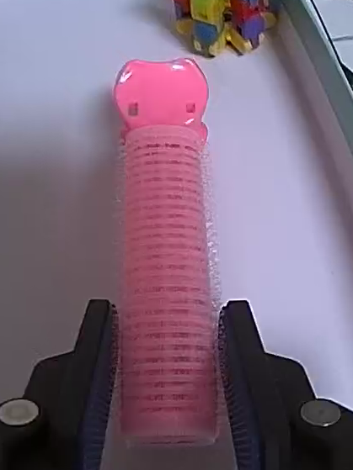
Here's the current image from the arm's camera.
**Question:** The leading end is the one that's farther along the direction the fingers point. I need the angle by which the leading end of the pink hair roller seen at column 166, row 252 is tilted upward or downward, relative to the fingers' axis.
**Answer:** 45° up

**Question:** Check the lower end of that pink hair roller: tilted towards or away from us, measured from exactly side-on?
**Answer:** towards

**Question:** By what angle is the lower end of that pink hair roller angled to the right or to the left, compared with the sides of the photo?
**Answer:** 2° right

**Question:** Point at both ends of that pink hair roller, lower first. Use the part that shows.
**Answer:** column 172, row 445 and column 159, row 58

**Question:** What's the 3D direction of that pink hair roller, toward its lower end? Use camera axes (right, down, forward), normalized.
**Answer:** x=0.04, y=0.91, z=-0.41

